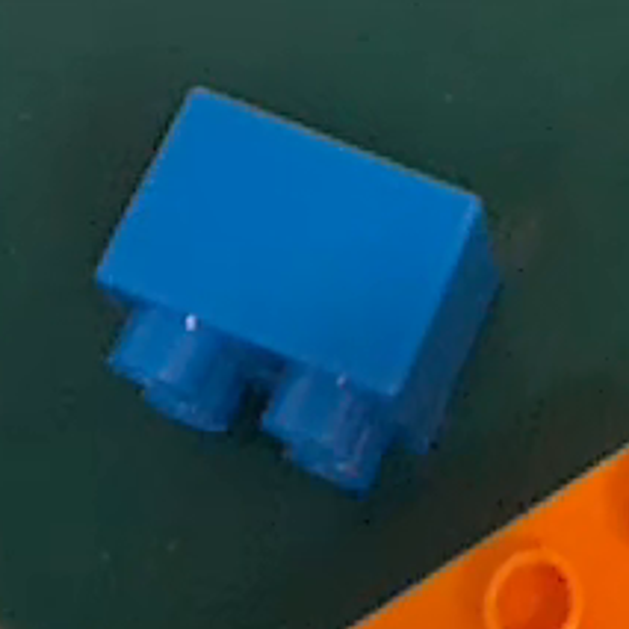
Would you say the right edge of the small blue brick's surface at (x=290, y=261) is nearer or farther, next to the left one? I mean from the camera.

Nearer

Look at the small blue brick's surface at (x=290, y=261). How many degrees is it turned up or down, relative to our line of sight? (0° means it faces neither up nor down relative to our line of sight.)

13 degrees up

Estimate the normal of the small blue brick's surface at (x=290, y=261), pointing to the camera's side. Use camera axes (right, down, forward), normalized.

[-0.14, -0.19, -0.97]

